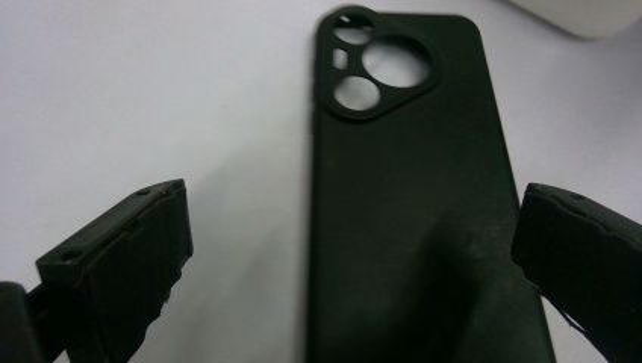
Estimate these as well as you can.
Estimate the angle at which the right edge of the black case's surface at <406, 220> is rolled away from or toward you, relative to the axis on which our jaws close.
away by 2 deg
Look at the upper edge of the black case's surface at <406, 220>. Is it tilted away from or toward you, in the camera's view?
away
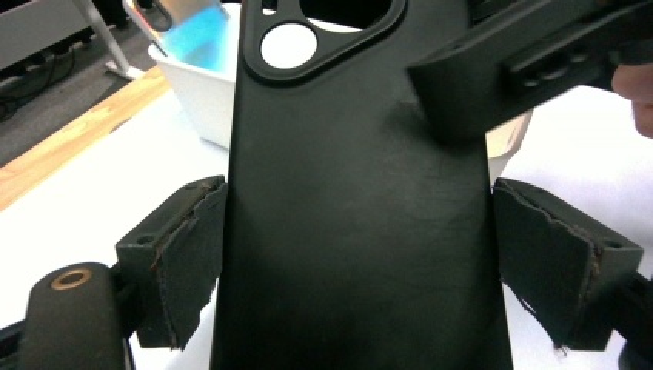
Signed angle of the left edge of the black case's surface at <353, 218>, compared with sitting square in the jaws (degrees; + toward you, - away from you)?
0
